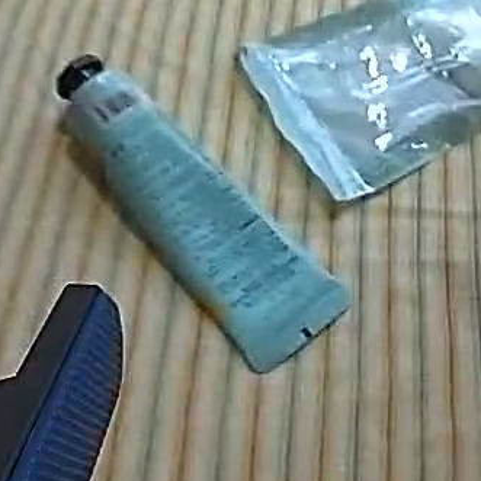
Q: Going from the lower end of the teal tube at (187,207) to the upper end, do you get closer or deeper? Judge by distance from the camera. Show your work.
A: Ends: upper (66,68); lower (312,342)
Axis, lower to upper (right, down, forward): [-0.67, -0.73, 0.16]
Result: Deeper
